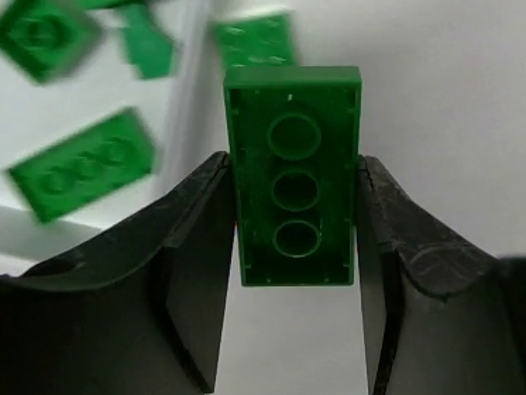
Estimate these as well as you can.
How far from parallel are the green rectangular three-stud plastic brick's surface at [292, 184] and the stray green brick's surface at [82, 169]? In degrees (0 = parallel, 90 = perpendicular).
14 degrees
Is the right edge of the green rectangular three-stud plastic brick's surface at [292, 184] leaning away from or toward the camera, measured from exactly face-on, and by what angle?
0 degrees
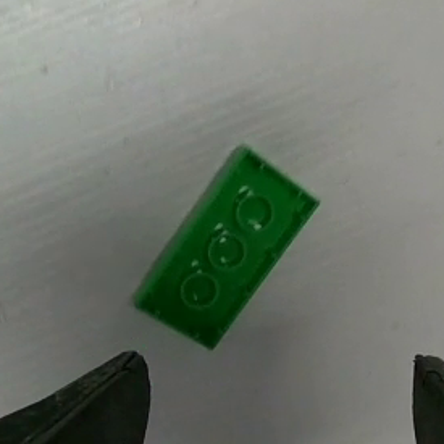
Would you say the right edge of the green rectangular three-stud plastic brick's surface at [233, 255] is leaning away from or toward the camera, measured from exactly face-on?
Away
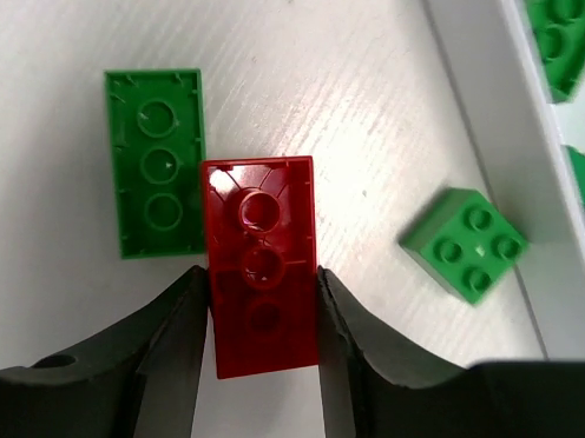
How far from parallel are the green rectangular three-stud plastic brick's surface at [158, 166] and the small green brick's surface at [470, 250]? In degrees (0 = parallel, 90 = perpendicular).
5 degrees
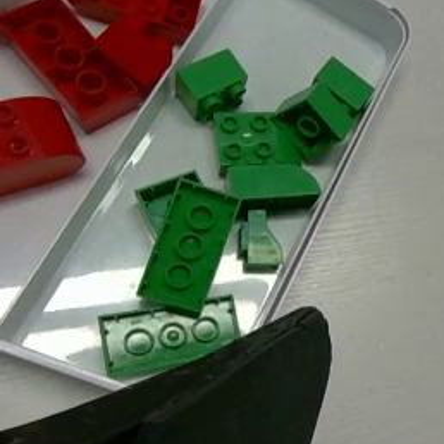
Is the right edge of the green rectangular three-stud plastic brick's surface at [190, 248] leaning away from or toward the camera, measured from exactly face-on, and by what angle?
1 degree away
